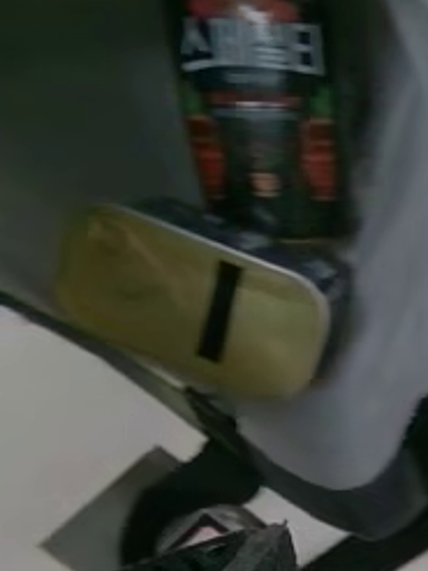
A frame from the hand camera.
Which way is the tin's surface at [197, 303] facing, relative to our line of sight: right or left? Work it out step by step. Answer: Normal (right, down, forward): [-0.41, 0.20, -0.89]
Result: Left
